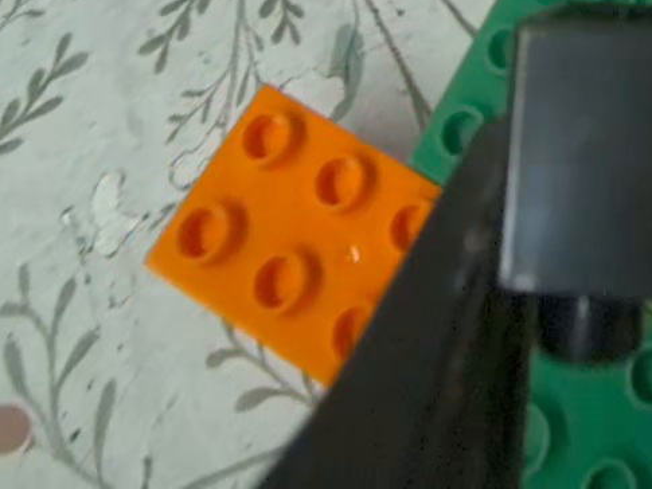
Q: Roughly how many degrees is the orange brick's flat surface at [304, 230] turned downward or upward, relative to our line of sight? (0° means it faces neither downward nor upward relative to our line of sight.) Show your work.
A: Normal (right, down, forward): (-0.17, -0.10, -0.98)
Result: 7 degrees up
